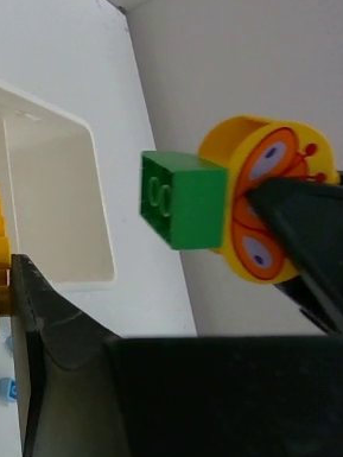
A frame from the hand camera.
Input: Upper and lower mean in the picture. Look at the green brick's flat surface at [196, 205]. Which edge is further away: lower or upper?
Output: The lower edge.
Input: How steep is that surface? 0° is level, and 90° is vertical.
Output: 62 degrees.
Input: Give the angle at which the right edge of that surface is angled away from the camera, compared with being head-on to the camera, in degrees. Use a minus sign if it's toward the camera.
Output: 18
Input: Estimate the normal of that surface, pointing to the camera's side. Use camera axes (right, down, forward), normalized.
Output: [0.25, 0.30, -0.92]
